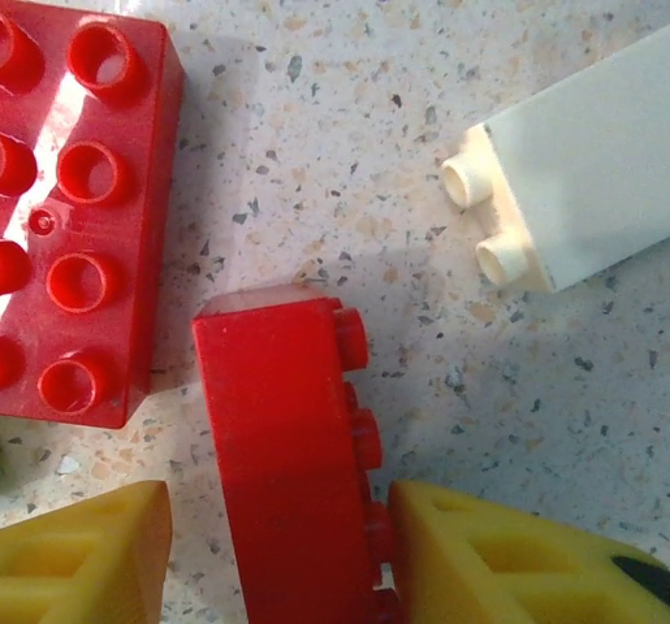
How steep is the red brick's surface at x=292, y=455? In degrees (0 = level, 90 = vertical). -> 3 degrees
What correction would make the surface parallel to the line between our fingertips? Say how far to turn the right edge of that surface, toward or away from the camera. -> turn it toward the camera by 1 degree
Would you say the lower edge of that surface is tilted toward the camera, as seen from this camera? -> no
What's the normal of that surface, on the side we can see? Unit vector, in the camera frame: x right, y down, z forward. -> (0.14, 0.17, -0.98)
